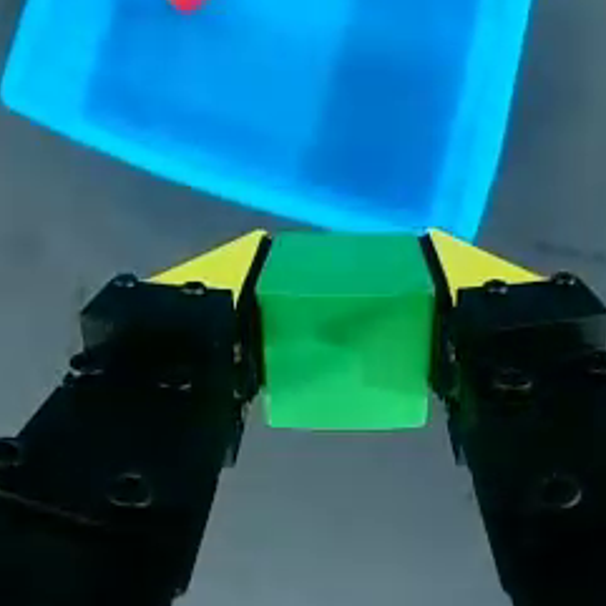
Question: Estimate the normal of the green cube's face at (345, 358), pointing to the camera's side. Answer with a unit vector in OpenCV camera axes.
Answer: [-0.05, 0.42, -0.91]

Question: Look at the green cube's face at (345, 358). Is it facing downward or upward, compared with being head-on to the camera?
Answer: Downward

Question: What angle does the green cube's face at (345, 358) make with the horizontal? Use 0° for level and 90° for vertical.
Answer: 12 degrees

